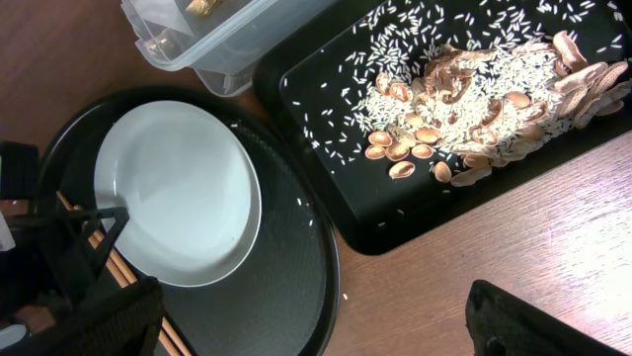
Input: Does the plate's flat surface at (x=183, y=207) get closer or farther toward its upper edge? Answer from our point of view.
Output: Closer.
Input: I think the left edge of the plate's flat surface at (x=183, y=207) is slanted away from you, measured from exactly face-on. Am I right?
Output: Yes.
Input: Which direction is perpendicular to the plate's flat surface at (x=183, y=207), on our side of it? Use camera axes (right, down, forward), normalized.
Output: [-0.20, 0.17, -0.97]
